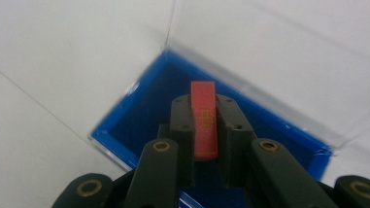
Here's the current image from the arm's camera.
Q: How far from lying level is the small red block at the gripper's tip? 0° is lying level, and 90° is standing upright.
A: 2°
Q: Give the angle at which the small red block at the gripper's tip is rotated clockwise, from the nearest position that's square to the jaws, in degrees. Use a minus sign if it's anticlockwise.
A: -2
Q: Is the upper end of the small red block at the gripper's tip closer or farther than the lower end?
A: Farther
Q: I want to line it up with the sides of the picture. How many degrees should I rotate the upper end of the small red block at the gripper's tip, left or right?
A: Turn it right by 3°
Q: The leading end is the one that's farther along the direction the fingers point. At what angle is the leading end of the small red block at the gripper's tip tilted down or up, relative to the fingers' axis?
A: Up by 49°
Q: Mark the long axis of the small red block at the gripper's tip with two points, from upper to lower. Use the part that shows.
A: (202, 80) and (207, 160)
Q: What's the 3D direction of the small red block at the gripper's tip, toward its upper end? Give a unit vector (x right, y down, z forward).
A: [-0.02, -0.92, 0.38]
